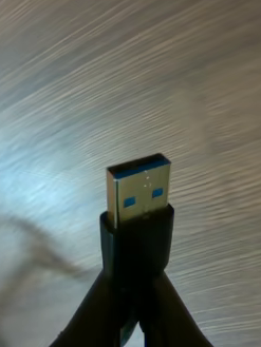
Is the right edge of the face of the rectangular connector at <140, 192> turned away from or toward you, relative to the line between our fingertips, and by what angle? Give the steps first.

Normal (right, down, forward): [0.46, 0.49, -0.75]
Line between the fingertips: [1.00, 0.01, -0.02]
Result: Away from me by 28 degrees

